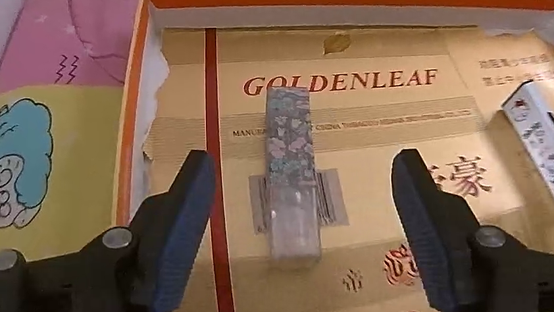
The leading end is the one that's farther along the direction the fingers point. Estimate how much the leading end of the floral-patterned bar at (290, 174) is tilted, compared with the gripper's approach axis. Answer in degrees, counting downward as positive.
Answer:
-34
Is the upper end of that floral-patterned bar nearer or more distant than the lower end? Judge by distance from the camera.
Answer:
More distant
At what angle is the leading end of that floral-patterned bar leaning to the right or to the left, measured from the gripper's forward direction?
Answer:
To the left by 4 deg
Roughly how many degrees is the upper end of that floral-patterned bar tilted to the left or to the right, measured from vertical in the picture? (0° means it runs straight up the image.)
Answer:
To the left by 3 deg
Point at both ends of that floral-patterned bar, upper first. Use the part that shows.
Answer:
(286, 87) and (295, 261)
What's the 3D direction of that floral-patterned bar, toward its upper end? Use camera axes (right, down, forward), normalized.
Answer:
[-0.03, -0.90, 0.44]
